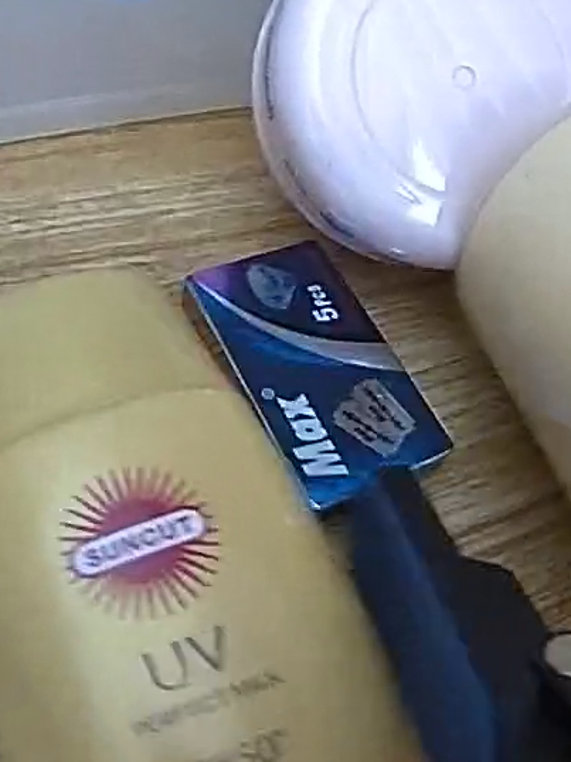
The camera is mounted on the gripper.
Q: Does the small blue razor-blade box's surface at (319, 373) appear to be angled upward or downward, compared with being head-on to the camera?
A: up
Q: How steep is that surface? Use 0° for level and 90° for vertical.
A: 3°
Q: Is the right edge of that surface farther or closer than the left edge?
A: farther
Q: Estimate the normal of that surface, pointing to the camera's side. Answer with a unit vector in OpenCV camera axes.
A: [0.20, -0.57, -0.80]
